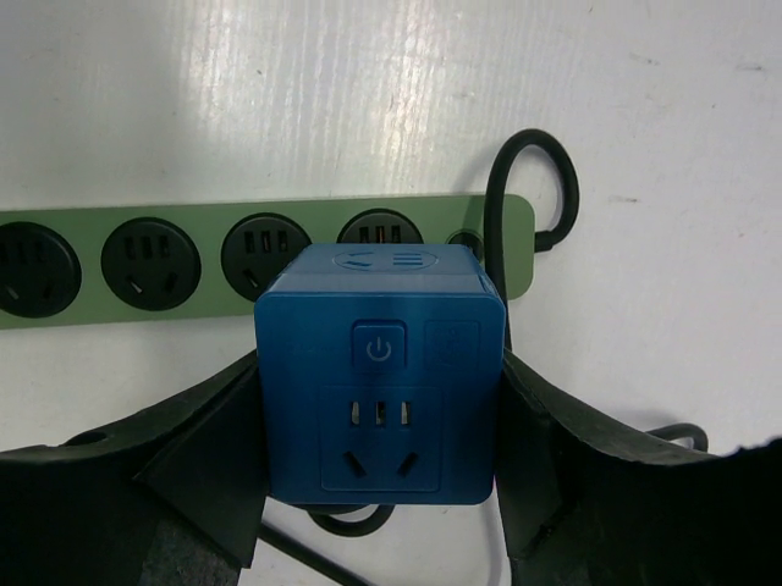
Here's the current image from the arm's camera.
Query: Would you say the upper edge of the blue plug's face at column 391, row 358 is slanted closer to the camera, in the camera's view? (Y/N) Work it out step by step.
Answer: Normal (right, down, forward): x=-0.02, y=0.25, z=-0.97
Result: Y
